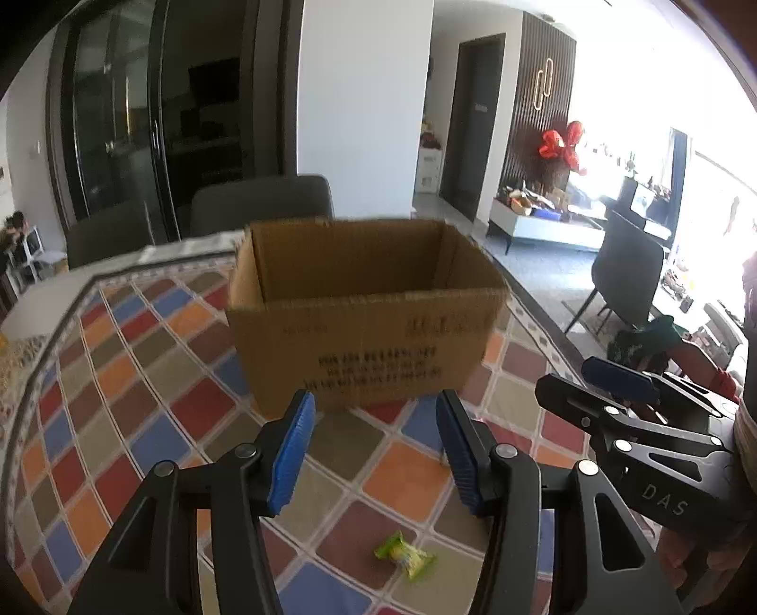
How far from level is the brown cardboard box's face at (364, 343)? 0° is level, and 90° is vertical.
89°.

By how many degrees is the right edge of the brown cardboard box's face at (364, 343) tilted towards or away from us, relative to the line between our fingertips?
11° away.

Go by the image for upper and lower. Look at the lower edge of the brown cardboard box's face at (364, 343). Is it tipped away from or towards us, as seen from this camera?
Away.

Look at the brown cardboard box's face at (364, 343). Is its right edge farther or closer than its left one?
Farther.

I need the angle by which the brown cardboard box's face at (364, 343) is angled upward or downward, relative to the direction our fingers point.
28° down.

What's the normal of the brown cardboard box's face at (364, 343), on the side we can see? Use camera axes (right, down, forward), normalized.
(0.20, 0.64, -0.74)

